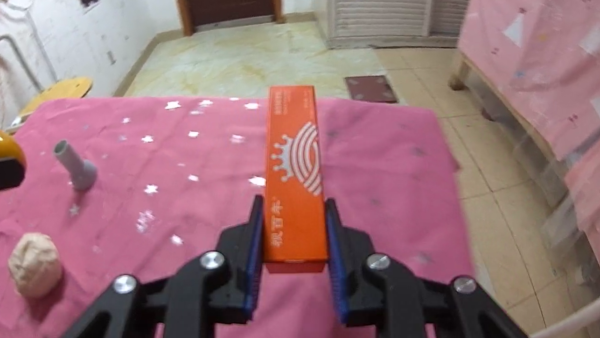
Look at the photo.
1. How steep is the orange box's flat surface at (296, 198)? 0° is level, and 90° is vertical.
9°.
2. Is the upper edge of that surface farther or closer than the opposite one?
Farther.
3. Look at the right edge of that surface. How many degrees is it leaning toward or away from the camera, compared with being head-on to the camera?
0°.
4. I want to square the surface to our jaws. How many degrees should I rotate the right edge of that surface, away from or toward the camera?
Turn it away from the camera by 1°.
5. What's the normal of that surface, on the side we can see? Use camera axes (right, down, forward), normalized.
[0.01, -0.53, -0.85]
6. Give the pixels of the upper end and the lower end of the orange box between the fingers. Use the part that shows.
(291, 86) and (296, 272)
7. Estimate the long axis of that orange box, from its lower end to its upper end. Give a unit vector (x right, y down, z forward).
[-0.03, -0.85, 0.52]
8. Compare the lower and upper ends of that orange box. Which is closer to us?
Lower.
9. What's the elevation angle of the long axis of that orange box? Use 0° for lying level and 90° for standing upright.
8°.
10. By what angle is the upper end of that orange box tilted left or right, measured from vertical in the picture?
Left by 1°.
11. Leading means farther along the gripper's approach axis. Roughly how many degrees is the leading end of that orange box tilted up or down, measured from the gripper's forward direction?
Up by 38°.
